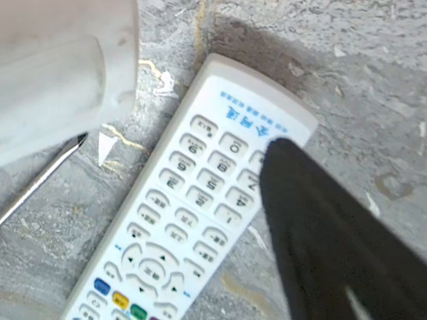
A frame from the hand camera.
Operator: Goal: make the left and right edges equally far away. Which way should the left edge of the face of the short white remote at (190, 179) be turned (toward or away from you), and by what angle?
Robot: Turn it 6 deg toward me
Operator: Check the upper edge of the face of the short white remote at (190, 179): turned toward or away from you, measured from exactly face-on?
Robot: Toward me
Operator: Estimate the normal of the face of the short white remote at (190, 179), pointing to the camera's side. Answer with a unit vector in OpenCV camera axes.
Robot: [-0.03, 0.59, -0.81]
